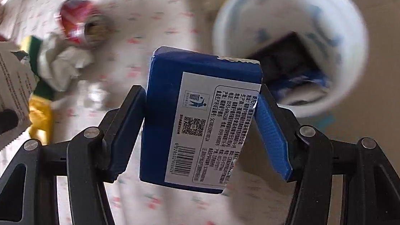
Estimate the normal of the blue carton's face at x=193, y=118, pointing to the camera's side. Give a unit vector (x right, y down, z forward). [-0.02, 0.46, -0.89]
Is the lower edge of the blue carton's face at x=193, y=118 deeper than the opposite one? yes
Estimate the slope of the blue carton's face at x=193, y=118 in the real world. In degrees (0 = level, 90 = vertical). 37 degrees
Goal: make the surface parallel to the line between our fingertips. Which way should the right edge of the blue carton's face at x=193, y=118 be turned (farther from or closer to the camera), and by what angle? turn it 1 degree farther from the camera
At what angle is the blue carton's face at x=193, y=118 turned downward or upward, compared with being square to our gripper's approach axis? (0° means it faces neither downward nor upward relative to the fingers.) 8 degrees upward
